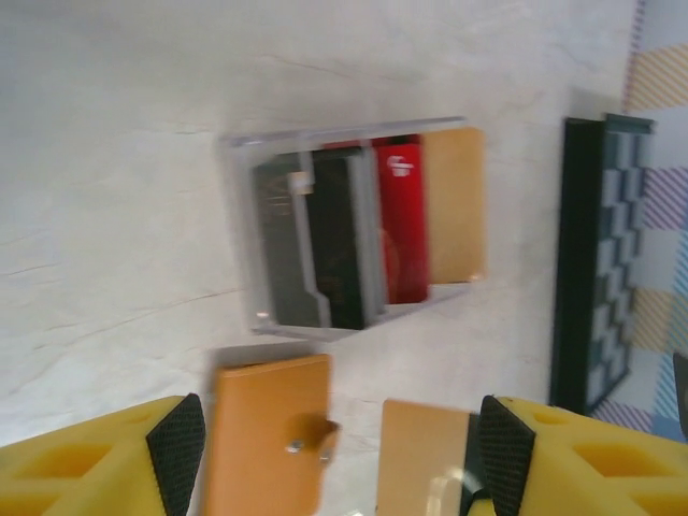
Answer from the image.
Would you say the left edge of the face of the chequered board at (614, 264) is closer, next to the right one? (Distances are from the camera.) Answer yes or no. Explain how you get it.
Normal (right, down, forward): [0.67, 0.11, -0.74]
Result: yes
